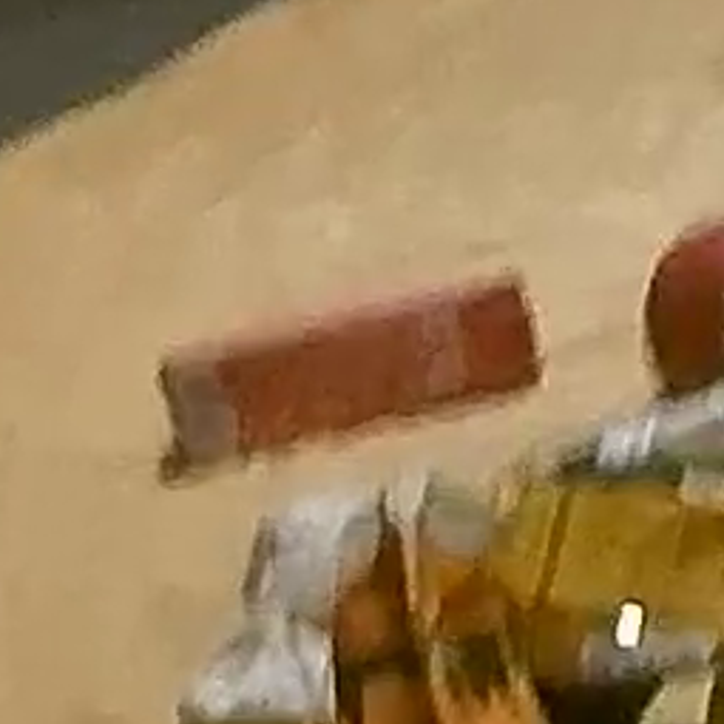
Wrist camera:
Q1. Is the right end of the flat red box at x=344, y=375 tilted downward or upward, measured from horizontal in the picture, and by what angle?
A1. upward by 14°

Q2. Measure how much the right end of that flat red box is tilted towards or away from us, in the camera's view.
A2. away from us by 1°

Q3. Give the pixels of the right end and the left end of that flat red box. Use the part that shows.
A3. x=538, y=327 and x=152, y=425

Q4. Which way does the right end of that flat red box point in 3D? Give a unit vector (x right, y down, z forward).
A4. (0.97, -0.24, 0.03)

